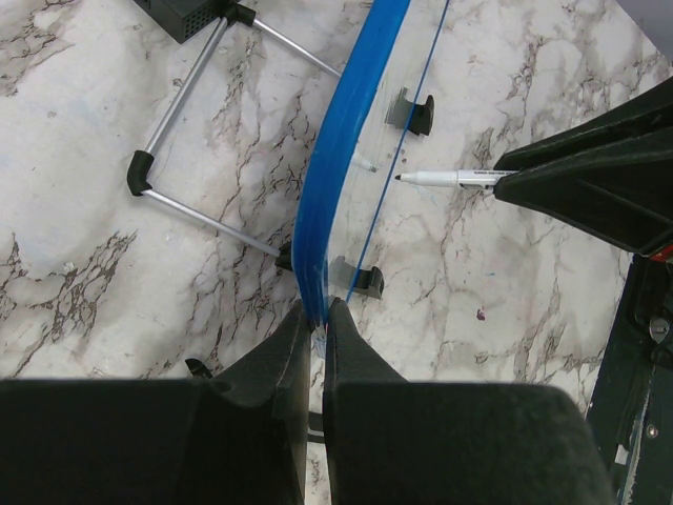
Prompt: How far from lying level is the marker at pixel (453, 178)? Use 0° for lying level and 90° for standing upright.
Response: 33 degrees

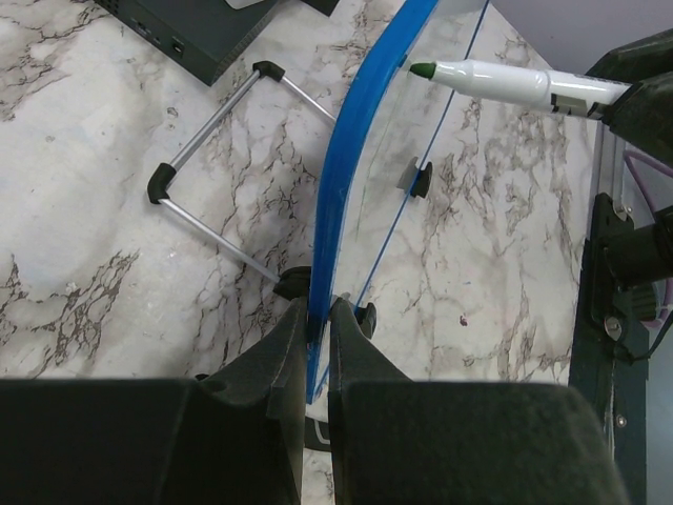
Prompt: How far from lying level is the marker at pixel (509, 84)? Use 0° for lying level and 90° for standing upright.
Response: 17 degrees

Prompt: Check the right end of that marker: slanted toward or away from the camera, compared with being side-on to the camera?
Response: Away from the camera

